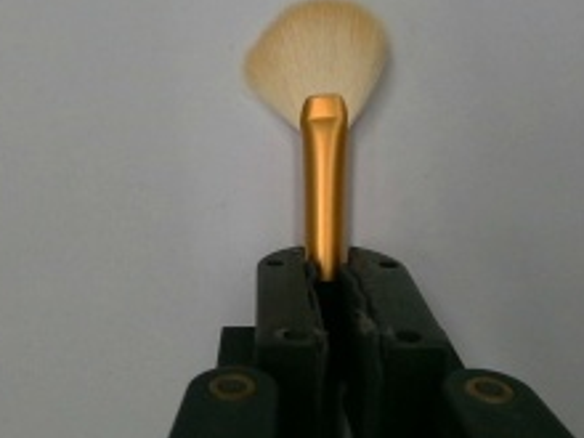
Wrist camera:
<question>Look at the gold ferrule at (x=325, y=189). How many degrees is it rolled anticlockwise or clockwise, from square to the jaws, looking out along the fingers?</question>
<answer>1 deg anticlockwise.</answer>
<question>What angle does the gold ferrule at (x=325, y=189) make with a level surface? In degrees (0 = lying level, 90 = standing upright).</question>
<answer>10 deg.</answer>
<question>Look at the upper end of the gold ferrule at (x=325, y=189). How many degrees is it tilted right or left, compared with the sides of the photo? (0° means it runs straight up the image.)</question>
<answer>0 deg.</answer>
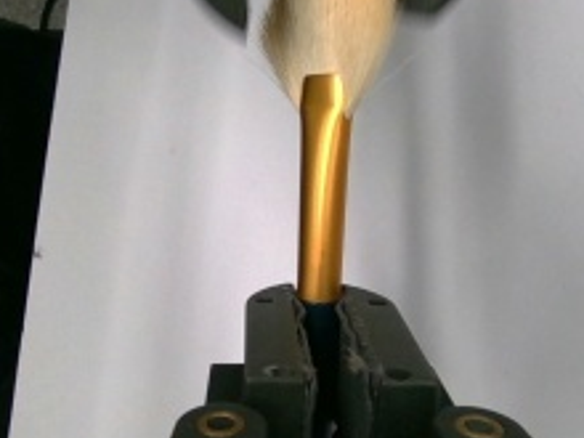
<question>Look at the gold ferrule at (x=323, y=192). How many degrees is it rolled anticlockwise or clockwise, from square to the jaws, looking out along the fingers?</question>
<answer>0 deg.</answer>
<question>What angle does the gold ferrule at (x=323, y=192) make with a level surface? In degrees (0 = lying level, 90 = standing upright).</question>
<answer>36 deg.</answer>
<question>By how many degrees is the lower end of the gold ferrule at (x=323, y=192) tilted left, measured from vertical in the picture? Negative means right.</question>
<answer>2</answer>
